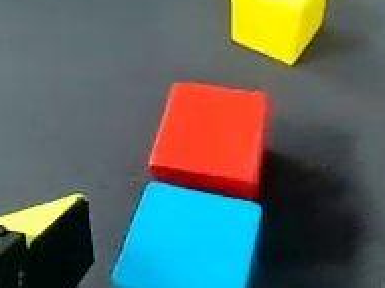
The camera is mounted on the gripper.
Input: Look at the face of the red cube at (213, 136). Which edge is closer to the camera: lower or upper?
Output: the lower edge
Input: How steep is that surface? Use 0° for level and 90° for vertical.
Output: 1 degree
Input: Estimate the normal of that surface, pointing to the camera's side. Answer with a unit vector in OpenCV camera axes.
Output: [-0.08, -0.53, -0.84]
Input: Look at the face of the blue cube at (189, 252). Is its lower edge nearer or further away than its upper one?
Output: nearer
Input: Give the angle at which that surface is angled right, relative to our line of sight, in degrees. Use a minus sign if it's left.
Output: -6
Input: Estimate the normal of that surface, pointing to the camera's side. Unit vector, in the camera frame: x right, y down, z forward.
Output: [-0.09, -0.56, -0.82]
